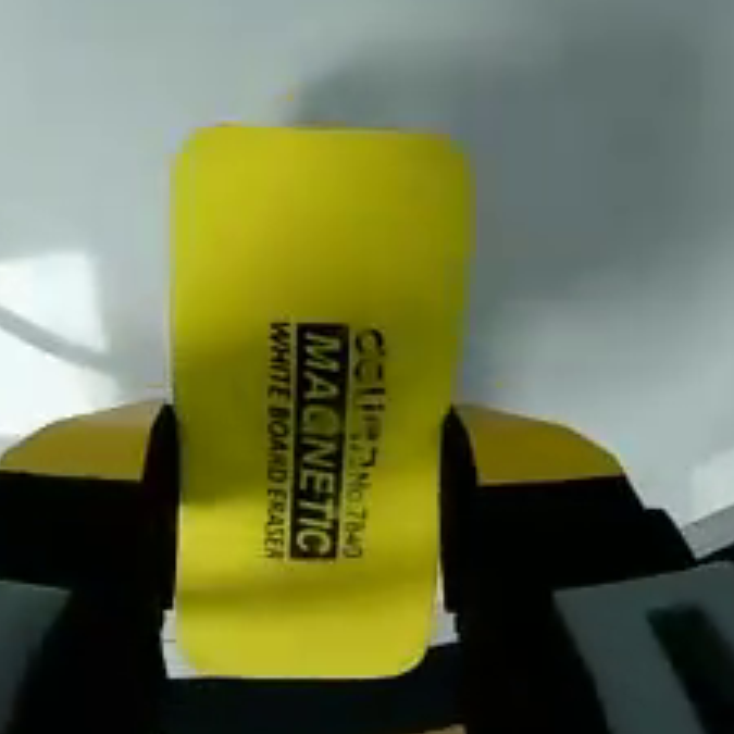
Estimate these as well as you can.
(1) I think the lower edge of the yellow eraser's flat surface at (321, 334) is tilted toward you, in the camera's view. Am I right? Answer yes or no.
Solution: no
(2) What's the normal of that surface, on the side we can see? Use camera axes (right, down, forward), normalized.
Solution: (0.06, 0.20, -0.98)
